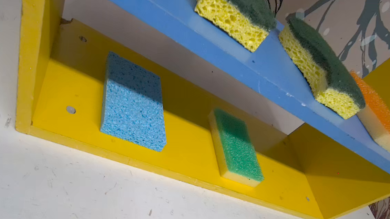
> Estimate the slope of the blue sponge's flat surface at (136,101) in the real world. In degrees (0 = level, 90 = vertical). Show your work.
Normal (right, down, forward): [0.58, -0.66, -0.47]
Up: [0.58, -0.67, -0.46]
Result: 0°
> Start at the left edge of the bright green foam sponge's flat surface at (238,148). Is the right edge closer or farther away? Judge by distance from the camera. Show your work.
Normal (right, down, forward): [0.57, -0.67, -0.48]
Result: farther away
